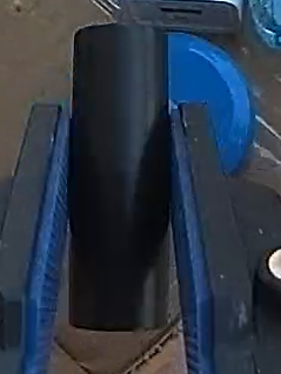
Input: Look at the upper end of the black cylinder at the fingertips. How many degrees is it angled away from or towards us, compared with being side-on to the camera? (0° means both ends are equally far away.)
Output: 1 deg towards
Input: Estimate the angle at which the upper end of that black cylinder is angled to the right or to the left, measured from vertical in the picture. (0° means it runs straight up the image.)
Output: 2 deg right
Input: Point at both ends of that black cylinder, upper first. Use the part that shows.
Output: 124,24 and 113,330
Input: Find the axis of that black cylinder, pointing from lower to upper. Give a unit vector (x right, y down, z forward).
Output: (0.03, -1.00, -0.04)
